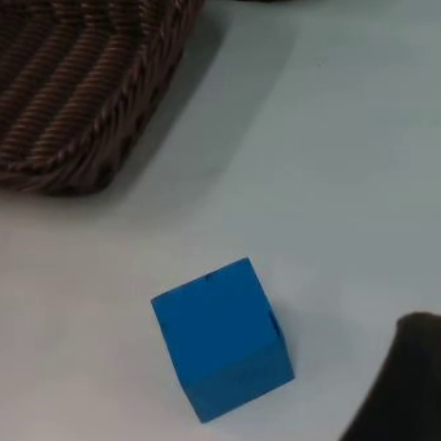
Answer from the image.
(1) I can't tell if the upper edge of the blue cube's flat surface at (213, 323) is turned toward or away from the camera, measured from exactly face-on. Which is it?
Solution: away
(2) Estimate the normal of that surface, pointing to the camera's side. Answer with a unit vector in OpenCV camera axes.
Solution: x=-0.19, y=-0.57, z=-0.80
